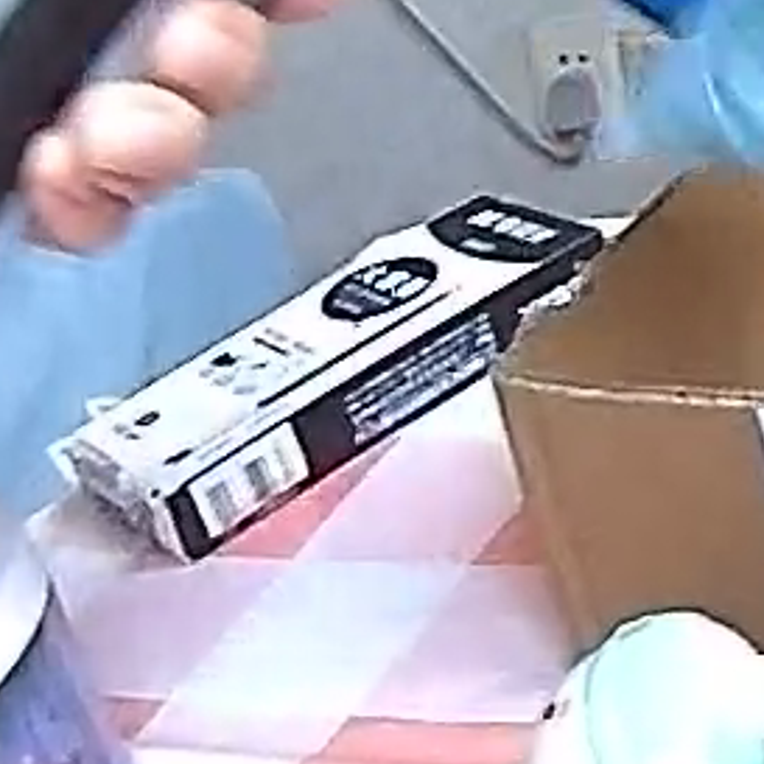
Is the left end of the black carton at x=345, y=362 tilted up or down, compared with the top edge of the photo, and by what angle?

34 deg down

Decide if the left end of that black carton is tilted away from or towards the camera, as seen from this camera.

towards

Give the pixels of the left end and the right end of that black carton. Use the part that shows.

x=94, y=537 and x=606, y=196

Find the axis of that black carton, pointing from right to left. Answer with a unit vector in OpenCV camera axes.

(-0.78, 0.48, -0.41)

